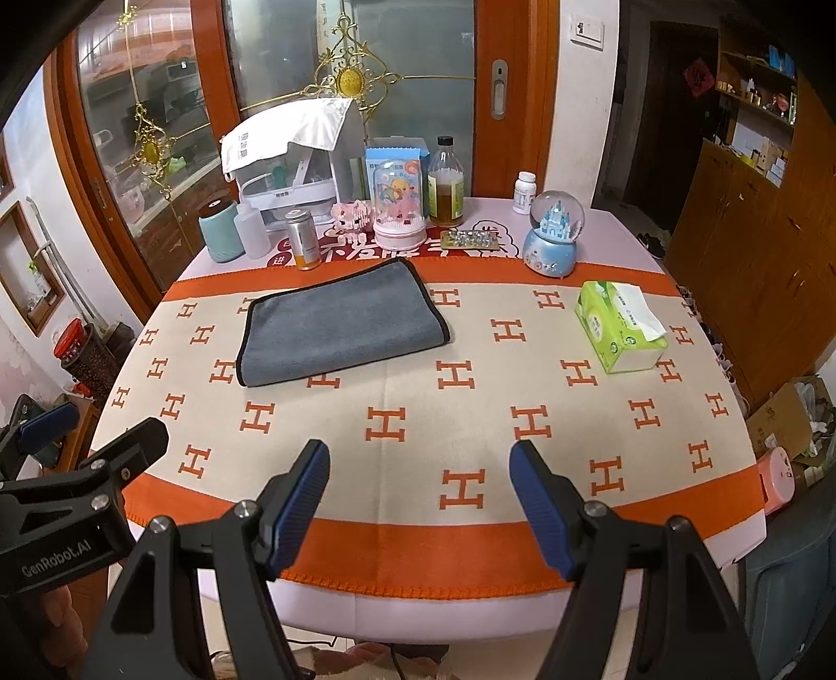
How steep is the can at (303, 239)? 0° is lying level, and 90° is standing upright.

82 deg

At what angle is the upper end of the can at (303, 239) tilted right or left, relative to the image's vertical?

11 deg left

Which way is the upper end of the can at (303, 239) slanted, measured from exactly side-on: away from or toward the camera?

toward

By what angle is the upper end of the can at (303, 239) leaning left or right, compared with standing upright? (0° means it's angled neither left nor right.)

4 deg right

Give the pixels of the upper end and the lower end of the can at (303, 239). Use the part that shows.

(297, 208) and (309, 269)

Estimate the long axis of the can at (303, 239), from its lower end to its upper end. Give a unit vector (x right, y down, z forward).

x=-0.02, y=-0.76, z=-0.65

